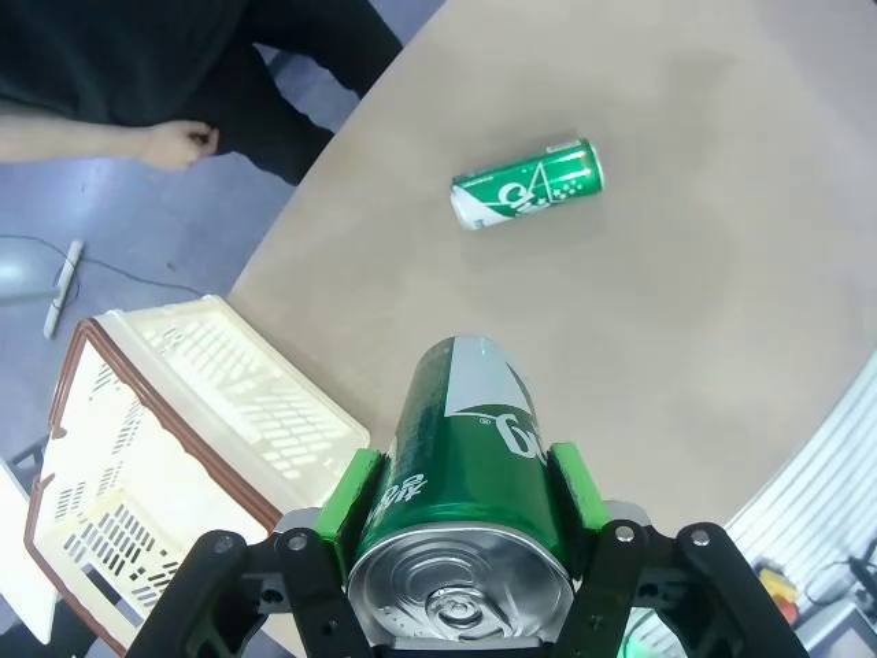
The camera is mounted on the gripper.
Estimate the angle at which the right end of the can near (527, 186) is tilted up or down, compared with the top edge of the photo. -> 17 deg up
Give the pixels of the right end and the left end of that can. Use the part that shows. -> (600, 164) and (454, 210)
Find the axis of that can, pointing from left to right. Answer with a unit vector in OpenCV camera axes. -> (0.93, -0.28, -0.23)
